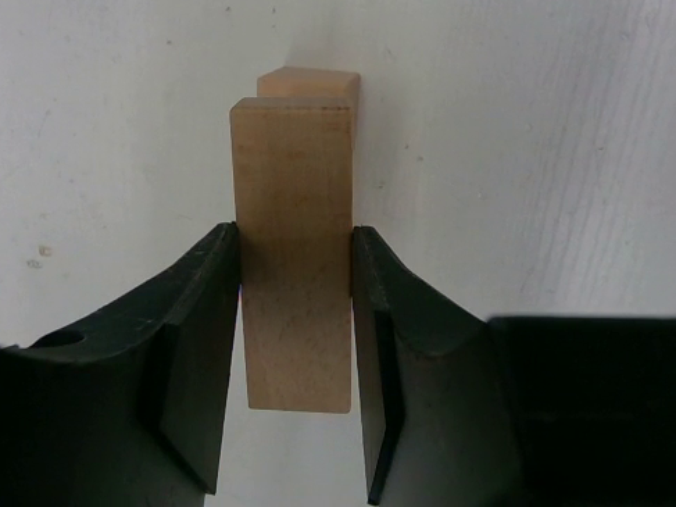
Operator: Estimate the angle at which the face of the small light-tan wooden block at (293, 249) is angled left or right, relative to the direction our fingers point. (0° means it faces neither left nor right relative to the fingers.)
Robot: left by 6°
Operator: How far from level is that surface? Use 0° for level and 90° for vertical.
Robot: 9°
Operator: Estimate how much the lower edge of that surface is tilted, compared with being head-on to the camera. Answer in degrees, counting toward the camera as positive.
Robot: -23
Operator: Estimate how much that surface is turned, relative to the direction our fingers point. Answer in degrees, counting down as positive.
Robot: -33
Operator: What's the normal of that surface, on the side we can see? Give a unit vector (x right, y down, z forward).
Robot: x=-0.04, y=0.40, z=-0.92
